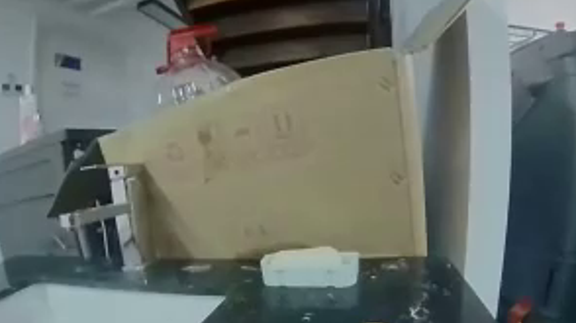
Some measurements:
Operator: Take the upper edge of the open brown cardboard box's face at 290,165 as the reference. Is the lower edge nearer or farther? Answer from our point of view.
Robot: Farther.
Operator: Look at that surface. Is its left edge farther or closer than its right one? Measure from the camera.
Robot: Farther.
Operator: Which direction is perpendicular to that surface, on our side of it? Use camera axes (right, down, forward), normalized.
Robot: (-0.28, 0.20, -0.94)
